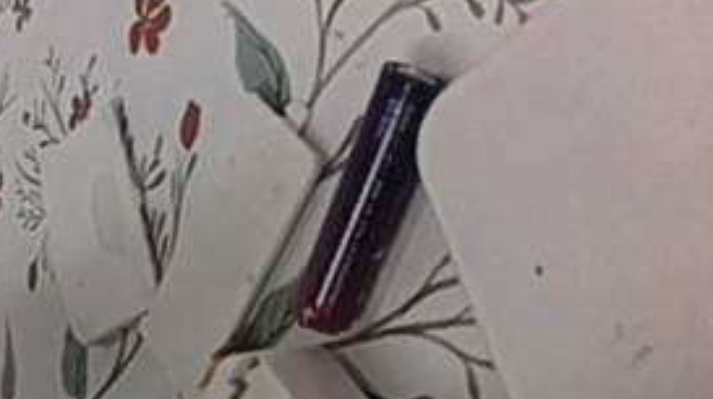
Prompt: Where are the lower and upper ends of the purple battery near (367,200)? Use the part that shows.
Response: (320,332) and (414,68)

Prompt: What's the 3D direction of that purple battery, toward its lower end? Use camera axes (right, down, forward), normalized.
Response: (-0.32, 0.91, 0.25)

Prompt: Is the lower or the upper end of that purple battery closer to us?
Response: Upper.

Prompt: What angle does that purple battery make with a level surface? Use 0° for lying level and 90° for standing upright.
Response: 2°.

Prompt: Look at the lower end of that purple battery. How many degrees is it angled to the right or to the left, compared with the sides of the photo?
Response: Left by 20°.

